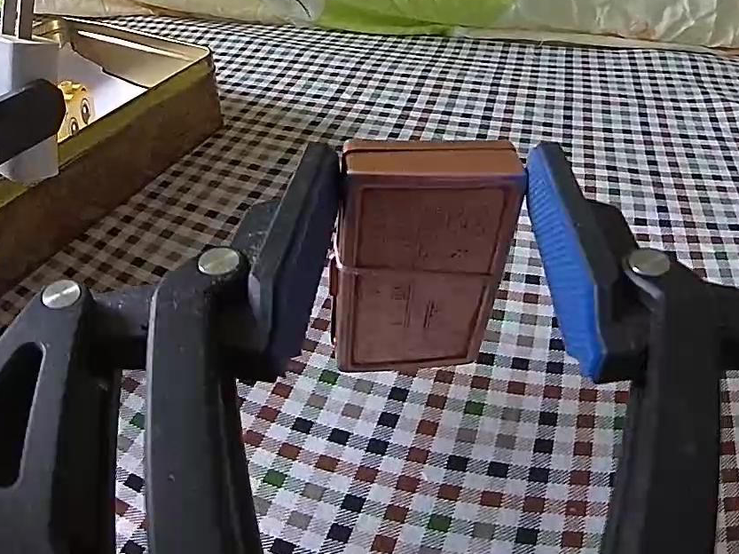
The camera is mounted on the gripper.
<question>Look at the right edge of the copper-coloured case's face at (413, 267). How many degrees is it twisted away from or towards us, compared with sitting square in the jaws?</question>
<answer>8 deg away</answer>
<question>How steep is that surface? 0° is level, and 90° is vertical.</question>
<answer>86 deg</answer>
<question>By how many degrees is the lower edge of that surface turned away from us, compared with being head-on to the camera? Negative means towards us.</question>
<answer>41</answer>
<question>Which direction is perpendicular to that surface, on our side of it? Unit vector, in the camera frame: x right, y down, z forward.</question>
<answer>x=0.05, y=0.67, z=-0.74</answer>
